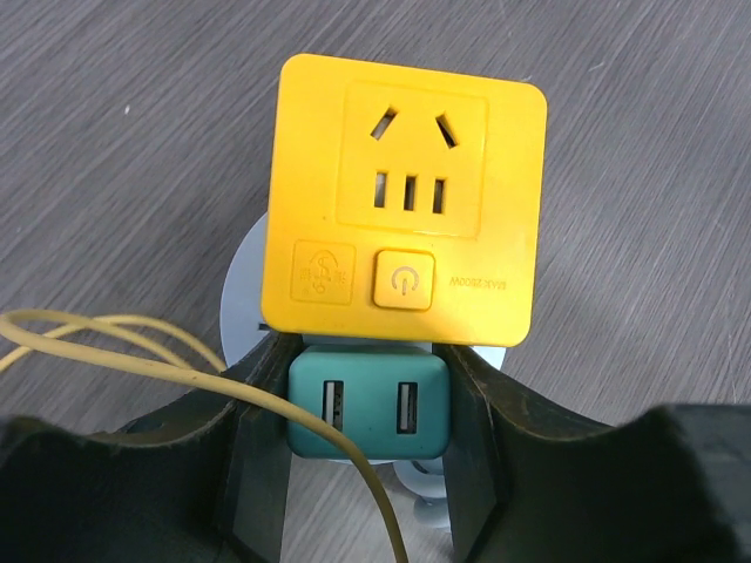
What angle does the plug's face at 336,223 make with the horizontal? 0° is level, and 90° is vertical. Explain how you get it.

Normal (right, down, forward): x=0.11, y=0.03, z=-0.99
Up: x=0.29, y=-0.10, z=-0.95
Result: 13 deg

